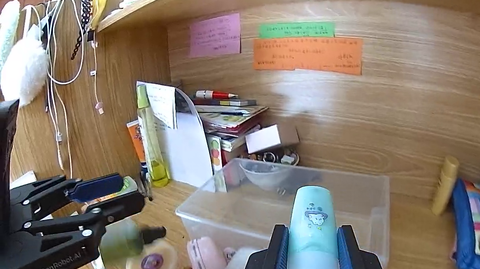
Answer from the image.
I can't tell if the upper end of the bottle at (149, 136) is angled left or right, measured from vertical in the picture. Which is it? Left.
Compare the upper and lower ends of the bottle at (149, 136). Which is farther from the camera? Lower.
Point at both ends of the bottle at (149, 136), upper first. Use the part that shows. (141, 84) and (162, 186)
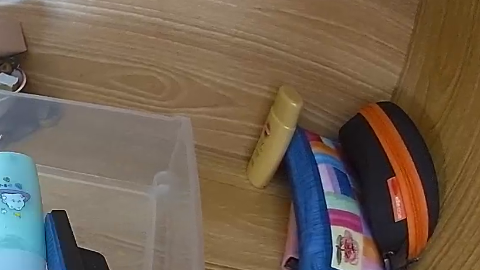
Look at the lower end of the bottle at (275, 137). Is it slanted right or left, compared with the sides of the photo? Left.
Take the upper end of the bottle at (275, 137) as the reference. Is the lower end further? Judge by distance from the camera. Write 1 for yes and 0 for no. 1
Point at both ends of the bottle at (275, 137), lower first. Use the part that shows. (254, 185) and (293, 88)
